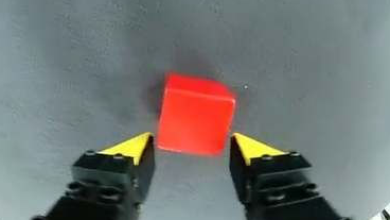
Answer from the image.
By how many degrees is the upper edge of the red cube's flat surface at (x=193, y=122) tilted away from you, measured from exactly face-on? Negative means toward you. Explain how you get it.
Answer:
Normal (right, down, forward): (0.10, 0.35, -0.93)
Result: -24
